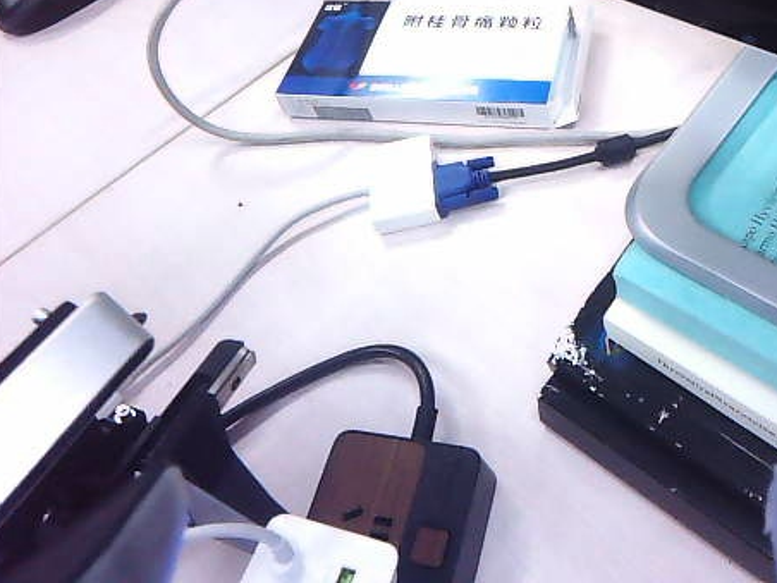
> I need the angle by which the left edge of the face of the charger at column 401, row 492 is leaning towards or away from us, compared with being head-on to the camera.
Away from us by 18°
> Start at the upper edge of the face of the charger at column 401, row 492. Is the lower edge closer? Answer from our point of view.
Yes
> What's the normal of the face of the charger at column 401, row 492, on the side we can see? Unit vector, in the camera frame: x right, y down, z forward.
[-0.30, -0.49, -0.82]
